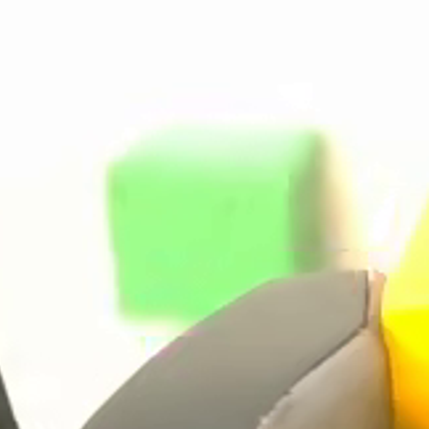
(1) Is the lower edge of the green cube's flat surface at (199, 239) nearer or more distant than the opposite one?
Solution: More distant.
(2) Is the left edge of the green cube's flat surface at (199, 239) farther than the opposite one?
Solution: Yep.
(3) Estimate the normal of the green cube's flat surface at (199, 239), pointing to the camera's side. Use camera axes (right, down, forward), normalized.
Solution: x=-0.28, y=0.14, z=-0.95
